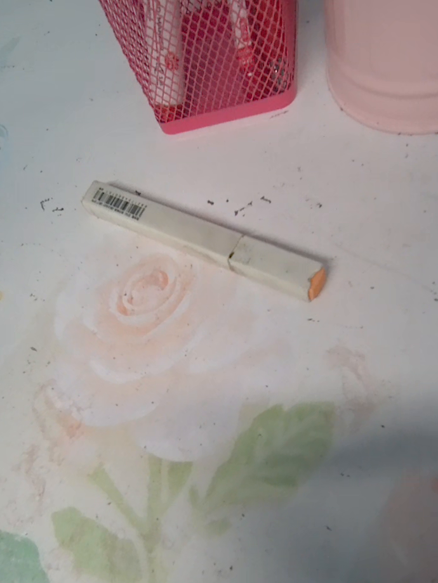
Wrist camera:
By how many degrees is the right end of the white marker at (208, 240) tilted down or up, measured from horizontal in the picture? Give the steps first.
Ends: right (324, 284); left (83, 194)
Result: down by 21 deg
